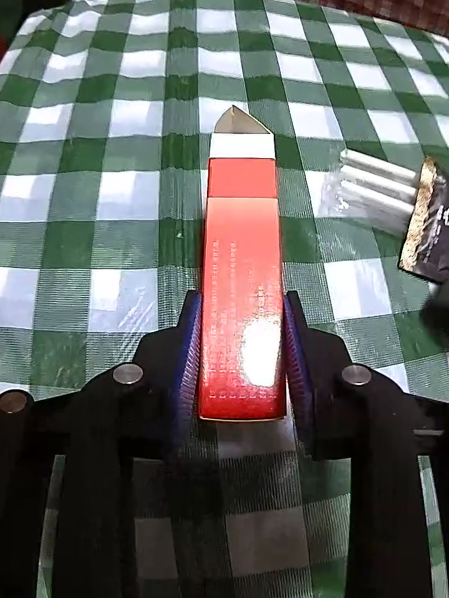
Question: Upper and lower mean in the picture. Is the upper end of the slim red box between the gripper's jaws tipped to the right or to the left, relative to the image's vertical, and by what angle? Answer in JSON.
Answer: {"direction": "none", "degrees": 0}

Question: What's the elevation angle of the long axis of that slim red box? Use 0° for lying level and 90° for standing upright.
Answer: 1°

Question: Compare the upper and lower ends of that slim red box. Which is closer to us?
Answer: the lower end

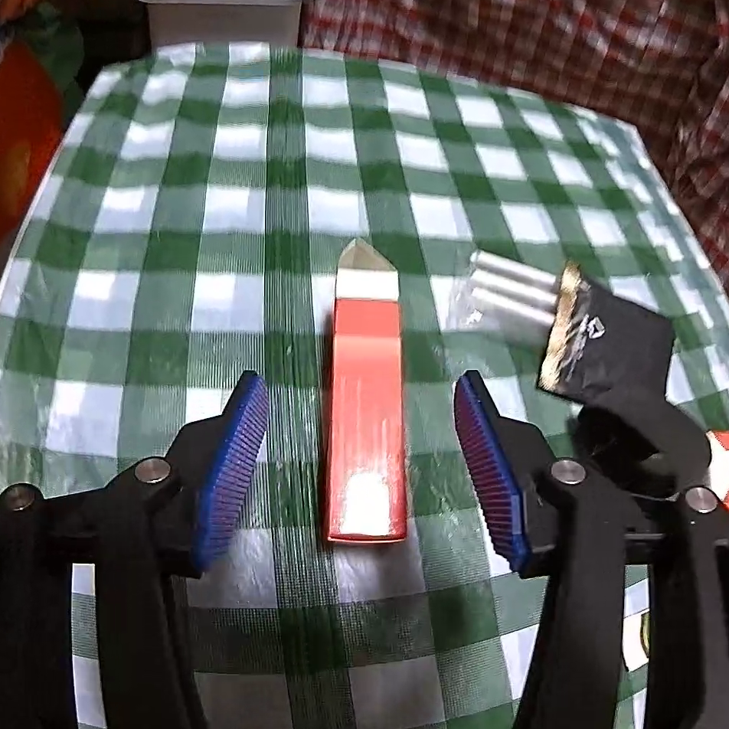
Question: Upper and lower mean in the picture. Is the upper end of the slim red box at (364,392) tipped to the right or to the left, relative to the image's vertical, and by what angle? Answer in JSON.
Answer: {"direction": "none", "degrees": 0}

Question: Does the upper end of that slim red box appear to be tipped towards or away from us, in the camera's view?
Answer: away

